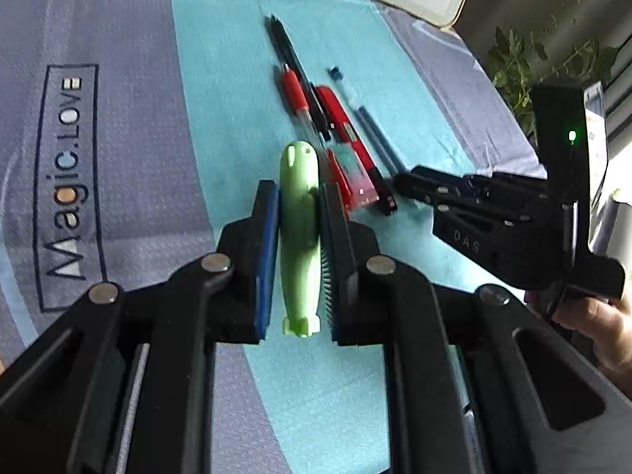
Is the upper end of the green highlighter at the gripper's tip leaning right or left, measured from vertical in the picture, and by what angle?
left by 2°
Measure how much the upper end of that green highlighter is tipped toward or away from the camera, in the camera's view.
toward by 1°
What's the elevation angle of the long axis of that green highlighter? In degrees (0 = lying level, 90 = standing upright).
20°
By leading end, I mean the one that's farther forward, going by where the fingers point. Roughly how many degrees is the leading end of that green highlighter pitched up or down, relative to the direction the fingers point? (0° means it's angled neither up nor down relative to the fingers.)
up by 54°
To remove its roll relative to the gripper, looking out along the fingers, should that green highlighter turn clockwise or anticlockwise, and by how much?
turn it clockwise by 2°
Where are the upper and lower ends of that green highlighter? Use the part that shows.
(296, 141) and (302, 336)
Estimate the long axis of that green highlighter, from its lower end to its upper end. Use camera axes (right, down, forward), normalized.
(-0.04, -1.00, -0.02)
